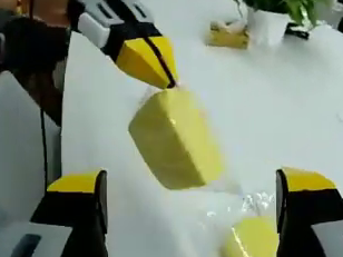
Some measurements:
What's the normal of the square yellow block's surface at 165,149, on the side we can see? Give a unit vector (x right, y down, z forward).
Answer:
(-0.62, 0.30, -0.73)
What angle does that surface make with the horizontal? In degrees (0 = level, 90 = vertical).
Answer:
72°.
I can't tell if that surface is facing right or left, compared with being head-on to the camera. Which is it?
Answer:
Left.
